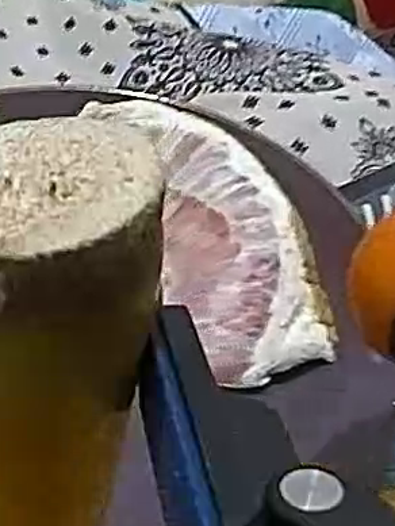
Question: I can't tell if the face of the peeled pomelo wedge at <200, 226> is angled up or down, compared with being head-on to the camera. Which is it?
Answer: up

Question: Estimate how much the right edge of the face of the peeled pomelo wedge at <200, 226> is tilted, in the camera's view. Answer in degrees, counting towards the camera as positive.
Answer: 5

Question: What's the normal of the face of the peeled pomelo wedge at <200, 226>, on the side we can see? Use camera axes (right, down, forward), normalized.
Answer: x=-0.08, y=-0.43, z=-0.90

